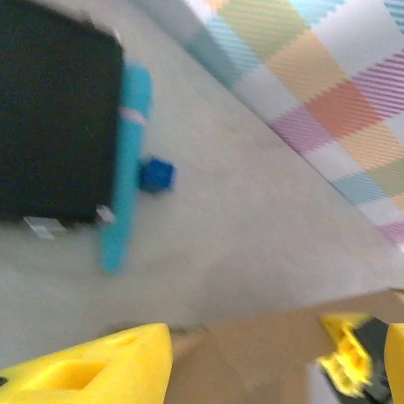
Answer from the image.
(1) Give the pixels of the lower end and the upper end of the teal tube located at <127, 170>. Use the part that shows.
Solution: <111, 273> and <143, 65>
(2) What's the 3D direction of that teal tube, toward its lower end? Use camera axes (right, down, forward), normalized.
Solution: [-0.11, 0.98, -0.19]
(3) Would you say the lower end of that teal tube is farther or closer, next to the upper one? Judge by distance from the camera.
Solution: closer
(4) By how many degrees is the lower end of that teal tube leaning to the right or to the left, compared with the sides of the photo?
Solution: to the left by 9 deg
